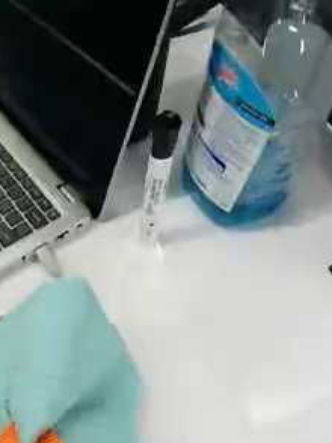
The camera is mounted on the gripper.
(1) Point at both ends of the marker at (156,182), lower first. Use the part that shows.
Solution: (144,244) and (169,112)
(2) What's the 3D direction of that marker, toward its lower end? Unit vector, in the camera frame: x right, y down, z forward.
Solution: x=-0.12, y=0.69, z=0.71
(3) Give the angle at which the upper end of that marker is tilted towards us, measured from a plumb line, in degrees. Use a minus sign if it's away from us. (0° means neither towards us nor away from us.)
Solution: -1
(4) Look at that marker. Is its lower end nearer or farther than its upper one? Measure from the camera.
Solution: farther
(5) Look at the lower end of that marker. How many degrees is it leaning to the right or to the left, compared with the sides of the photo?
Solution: 10° to the left
